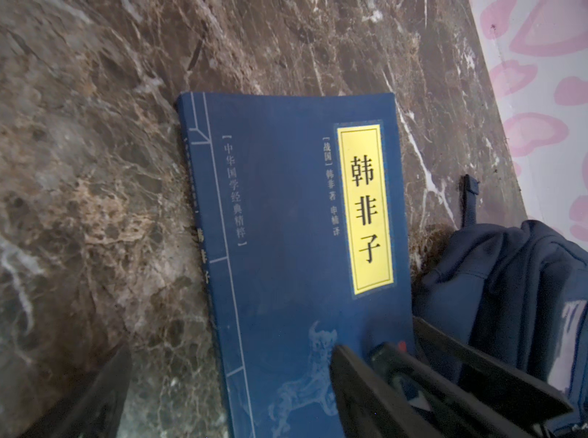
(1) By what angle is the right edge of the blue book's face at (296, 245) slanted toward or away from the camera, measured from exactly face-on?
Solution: 37° away
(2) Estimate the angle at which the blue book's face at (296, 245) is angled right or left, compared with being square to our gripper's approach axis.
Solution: 24° right
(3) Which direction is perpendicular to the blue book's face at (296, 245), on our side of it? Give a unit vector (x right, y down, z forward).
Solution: [0.60, -0.01, -0.80]
